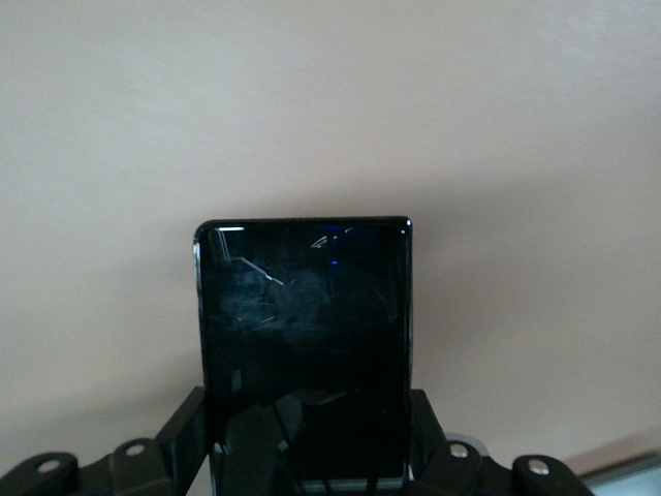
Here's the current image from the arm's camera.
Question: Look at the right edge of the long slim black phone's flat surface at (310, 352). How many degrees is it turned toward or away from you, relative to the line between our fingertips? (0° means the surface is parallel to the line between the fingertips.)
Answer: 0°

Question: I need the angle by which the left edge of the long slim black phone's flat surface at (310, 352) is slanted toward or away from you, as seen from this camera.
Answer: away by 4°

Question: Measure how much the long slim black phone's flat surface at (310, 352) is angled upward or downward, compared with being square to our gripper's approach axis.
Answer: down by 2°

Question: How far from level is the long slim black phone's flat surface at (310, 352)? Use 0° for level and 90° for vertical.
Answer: 10°

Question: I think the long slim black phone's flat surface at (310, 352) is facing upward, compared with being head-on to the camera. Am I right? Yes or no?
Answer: no

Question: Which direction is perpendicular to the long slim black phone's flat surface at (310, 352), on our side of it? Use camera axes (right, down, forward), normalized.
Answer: (-0.01, 0.10, -0.99)

